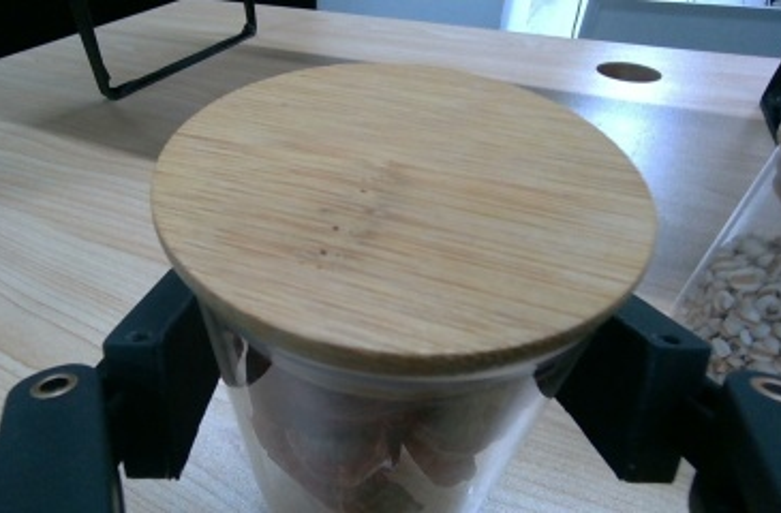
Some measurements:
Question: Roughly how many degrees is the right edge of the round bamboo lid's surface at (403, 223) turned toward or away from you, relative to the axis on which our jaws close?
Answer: 0 degrees.

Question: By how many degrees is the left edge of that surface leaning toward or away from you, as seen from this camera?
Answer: 9 degrees toward me.

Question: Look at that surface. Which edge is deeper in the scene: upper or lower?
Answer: The upper edge.

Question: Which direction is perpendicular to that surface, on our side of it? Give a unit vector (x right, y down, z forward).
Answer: (0.09, -0.69, -0.72)

